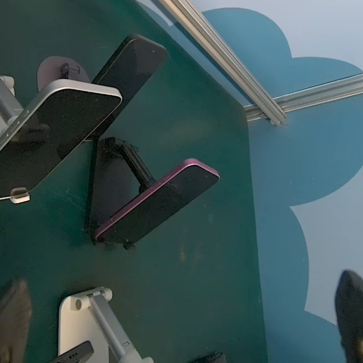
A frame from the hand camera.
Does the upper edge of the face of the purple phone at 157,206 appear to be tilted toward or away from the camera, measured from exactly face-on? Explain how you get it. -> Normal (right, down, forward): (0.32, 0.82, -0.47)
Result: Toward the camera.
